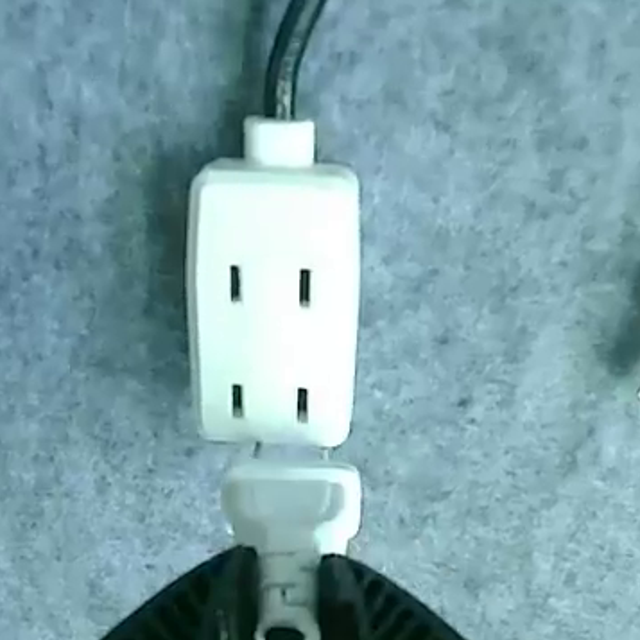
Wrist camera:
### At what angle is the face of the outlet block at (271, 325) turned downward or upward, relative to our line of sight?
18° down

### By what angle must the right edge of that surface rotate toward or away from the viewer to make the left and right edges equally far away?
turn it 4° away from the viewer

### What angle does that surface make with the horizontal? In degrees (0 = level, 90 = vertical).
4°

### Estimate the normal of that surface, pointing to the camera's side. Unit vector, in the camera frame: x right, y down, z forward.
x=-0.01, y=0.30, z=-0.96

